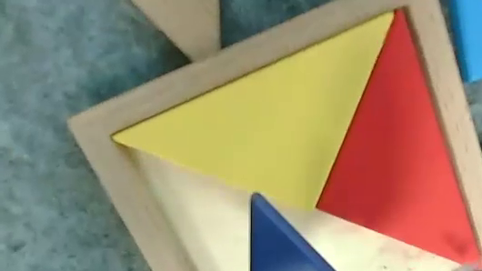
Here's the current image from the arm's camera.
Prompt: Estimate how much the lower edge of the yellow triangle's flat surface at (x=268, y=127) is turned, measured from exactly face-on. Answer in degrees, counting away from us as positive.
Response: 3

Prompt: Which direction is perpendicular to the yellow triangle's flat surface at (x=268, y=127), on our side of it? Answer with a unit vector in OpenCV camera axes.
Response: x=-0.04, y=0.08, z=-1.00

